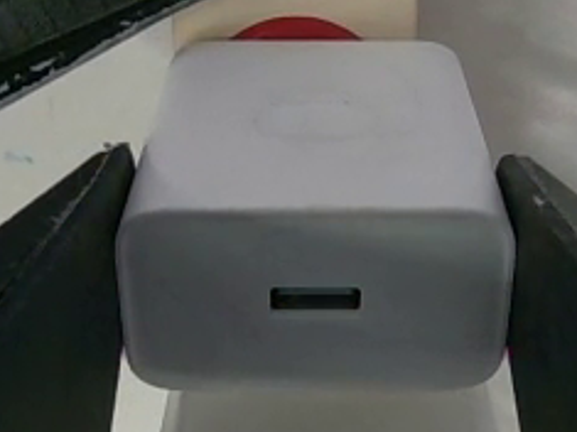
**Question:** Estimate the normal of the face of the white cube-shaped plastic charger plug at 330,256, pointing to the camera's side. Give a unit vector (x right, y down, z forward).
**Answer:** x=-0.04, y=0.42, z=-0.91

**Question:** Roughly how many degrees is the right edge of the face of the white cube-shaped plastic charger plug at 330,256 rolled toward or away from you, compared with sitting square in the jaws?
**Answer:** 0 degrees

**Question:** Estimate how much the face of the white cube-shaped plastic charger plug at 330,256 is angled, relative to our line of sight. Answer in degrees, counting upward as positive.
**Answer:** -27

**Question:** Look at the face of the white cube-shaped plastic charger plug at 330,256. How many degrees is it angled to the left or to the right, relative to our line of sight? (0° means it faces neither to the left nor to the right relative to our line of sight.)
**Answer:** 0 degrees

